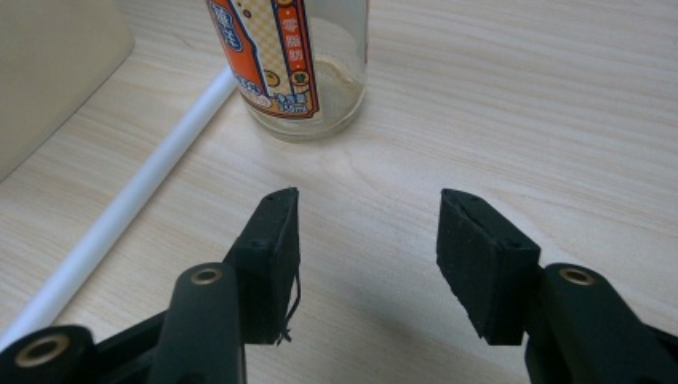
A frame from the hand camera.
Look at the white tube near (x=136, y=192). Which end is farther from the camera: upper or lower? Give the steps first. Ends: upper (x=234, y=73); lower (x=6, y=351)
Axis, lower to upper (right, down, forward): [0.36, -0.79, 0.50]
Result: Upper.
